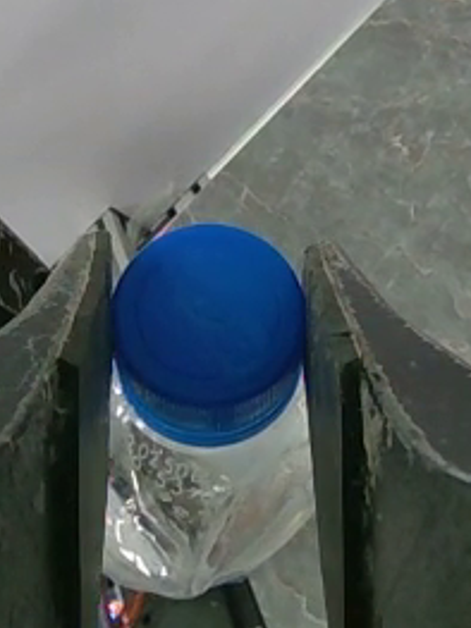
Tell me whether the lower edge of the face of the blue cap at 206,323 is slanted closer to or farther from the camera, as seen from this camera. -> closer to the camera
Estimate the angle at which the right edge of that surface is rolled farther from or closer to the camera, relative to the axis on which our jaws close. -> 1 deg farther from the camera
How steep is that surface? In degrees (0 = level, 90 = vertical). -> 45 deg
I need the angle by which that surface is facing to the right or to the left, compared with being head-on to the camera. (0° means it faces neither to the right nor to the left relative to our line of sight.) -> 0 deg
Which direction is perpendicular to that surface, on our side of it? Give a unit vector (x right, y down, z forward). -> [0.04, -0.33, -0.94]
